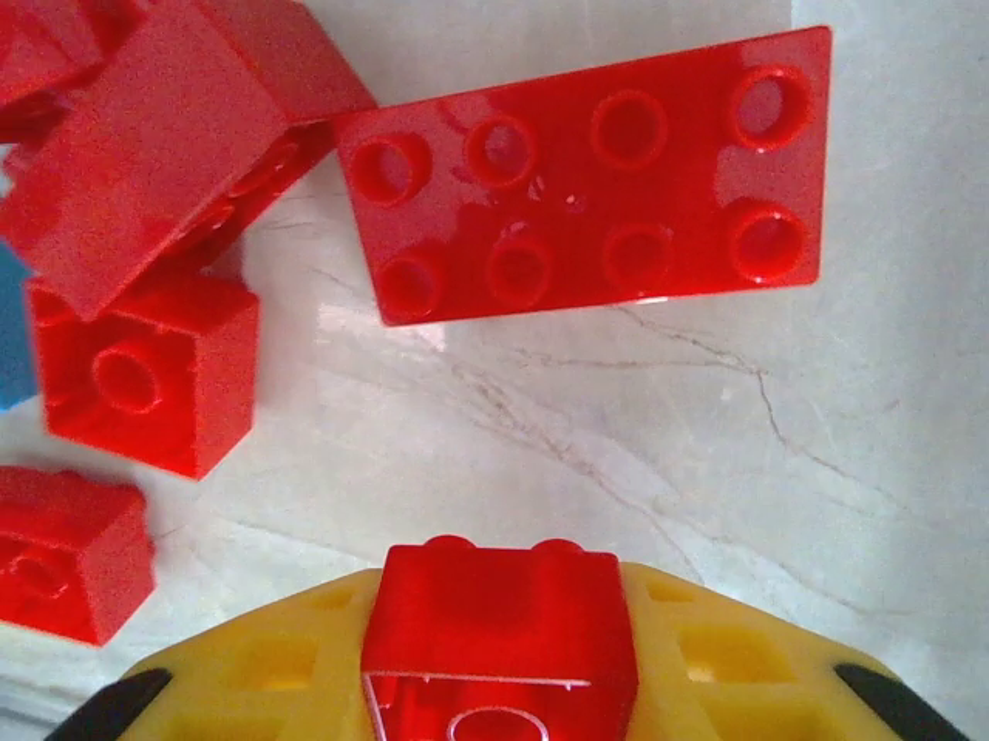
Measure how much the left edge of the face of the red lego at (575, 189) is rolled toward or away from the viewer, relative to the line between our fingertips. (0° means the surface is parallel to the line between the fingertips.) away from the viewer by 9 degrees
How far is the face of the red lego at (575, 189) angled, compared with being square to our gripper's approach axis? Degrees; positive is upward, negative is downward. 4
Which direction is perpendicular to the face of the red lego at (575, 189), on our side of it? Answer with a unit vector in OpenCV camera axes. x=-0.15, y=0.37, z=-0.92
